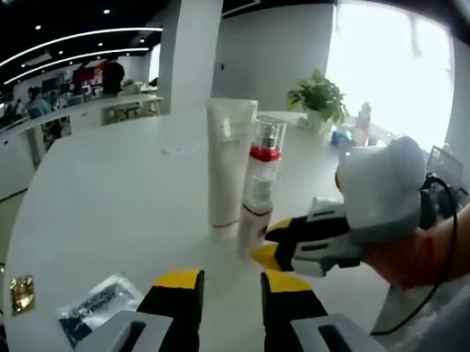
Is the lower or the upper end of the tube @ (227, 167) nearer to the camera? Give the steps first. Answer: Ends: lower (223, 236); upper (233, 98)
Axis, upper to lower (right, down, forward): [-0.08, 0.89, 0.44]
Result: Upper.
